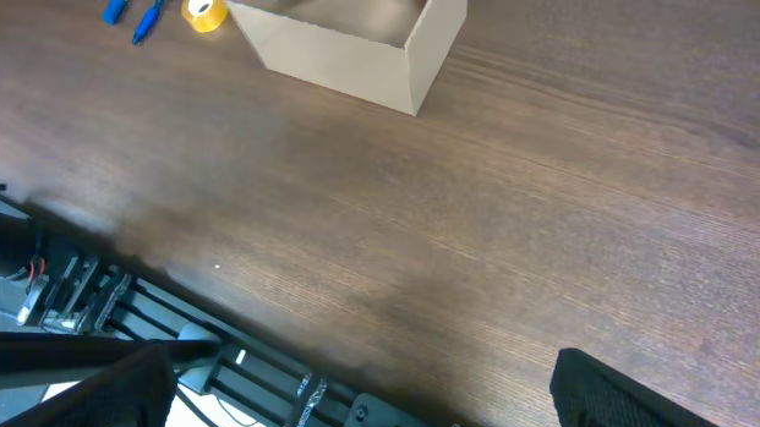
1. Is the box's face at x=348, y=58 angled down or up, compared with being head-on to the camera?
Down.
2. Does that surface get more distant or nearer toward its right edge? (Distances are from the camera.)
Nearer.
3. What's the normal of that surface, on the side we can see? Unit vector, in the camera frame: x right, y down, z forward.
(-0.43, 0.88, -0.20)
